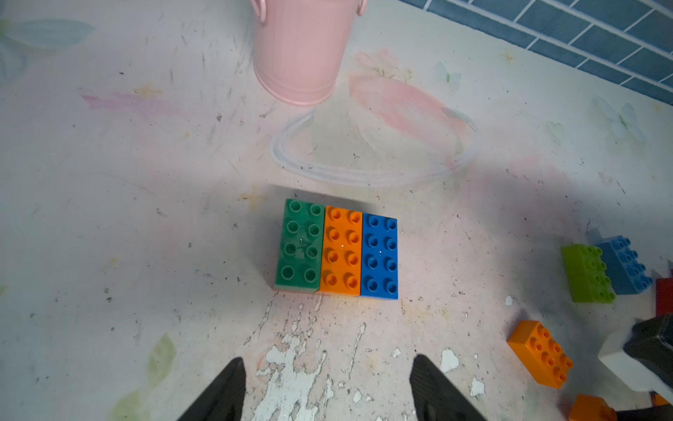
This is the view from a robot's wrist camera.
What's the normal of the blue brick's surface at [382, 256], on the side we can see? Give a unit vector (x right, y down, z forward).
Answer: x=0.28, y=-0.34, z=-0.90
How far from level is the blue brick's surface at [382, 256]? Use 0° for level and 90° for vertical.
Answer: 1°
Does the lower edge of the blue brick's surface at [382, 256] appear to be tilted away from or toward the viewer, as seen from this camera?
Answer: toward the viewer
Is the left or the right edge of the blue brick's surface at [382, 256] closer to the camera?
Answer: the left edge
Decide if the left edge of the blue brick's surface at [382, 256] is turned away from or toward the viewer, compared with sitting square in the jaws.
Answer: toward the viewer
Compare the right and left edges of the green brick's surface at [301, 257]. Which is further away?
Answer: the right edge
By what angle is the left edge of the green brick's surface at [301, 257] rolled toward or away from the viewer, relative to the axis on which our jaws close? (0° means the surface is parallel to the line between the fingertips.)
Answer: 15° toward the viewer
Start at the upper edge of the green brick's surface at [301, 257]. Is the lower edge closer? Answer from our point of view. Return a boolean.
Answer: true
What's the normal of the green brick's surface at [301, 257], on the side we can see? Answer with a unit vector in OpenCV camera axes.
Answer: x=0.28, y=-0.40, z=-0.87
